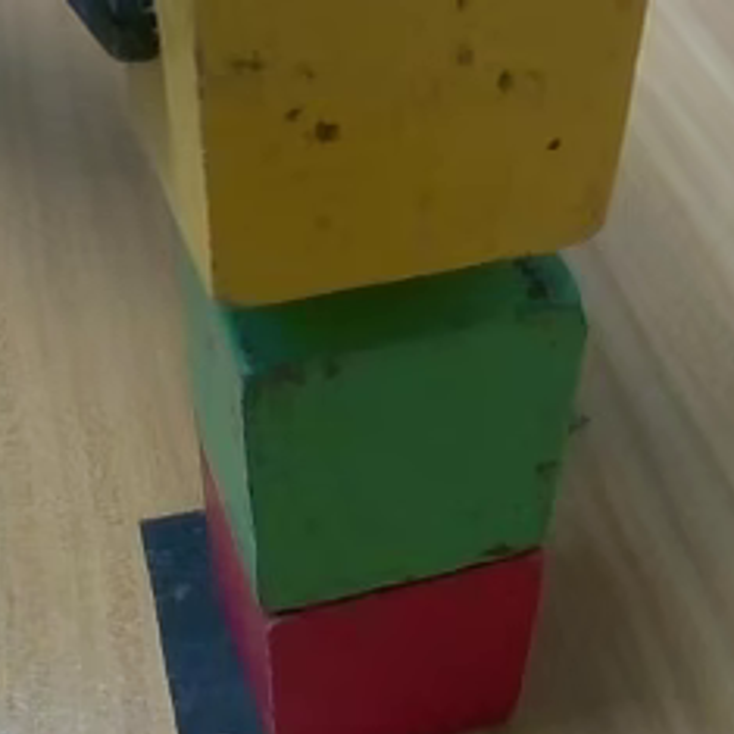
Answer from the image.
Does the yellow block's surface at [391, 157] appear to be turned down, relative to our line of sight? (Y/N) Y
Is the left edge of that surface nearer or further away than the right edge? nearer
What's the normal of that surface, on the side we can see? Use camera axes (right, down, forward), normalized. (0.27, 0.58, -0.77)
